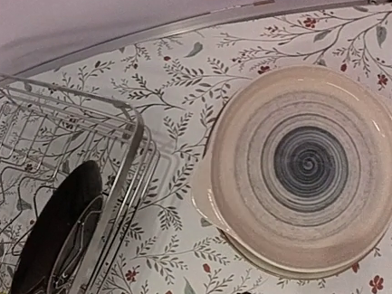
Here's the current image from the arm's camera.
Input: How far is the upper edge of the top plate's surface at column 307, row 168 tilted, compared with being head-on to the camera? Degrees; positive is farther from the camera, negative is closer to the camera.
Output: 12
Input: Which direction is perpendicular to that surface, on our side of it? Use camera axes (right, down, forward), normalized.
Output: [-0.22, -0.27, -0.94]
